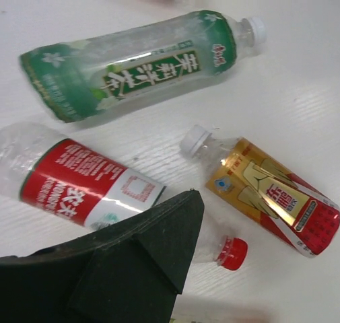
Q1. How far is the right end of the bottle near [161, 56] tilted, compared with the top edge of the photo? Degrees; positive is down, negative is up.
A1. -16

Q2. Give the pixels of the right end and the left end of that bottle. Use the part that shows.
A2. [264, 27] and [37, 92]

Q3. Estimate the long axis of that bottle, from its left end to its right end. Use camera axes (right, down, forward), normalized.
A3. (0.91, -0.42, 0.04)

